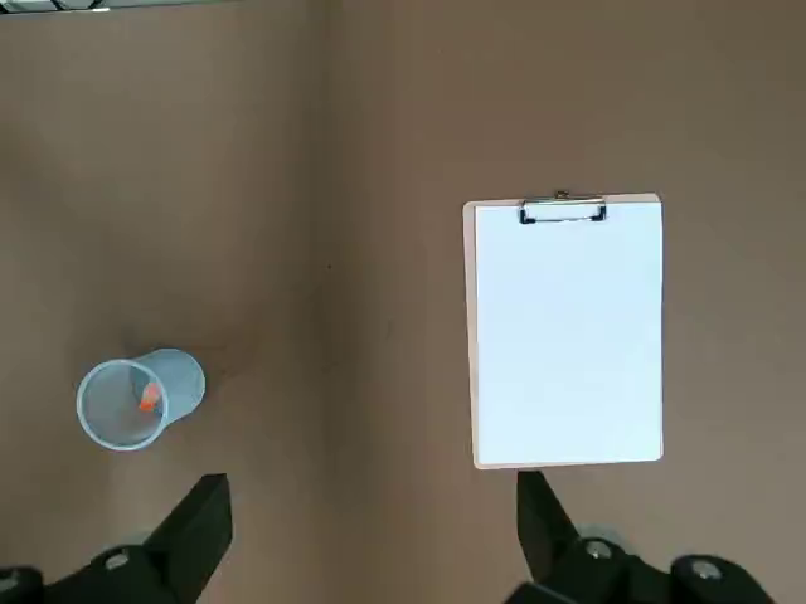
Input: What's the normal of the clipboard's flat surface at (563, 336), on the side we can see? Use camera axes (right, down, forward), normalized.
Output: [0.00, 0.06, -1.00]
